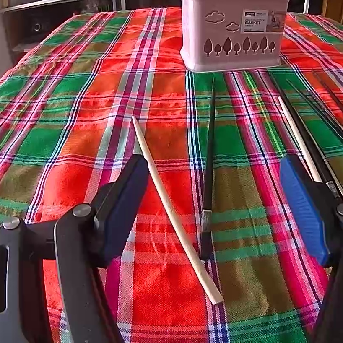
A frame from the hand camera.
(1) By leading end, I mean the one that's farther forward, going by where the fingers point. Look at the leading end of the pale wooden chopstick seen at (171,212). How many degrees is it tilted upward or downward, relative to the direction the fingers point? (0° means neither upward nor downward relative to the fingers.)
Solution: 15° upward
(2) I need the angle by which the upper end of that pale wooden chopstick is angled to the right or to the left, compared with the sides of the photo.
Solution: 25° to the left
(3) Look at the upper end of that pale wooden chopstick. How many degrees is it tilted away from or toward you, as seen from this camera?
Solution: 39° away from me
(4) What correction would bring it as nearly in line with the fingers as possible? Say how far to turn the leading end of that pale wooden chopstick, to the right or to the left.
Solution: turn it 27° to the right
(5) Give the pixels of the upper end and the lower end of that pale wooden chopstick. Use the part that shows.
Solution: (133,116) and (218,303)
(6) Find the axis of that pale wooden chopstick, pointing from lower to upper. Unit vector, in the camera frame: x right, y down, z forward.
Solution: [-0.32, -0.69, 0.65]
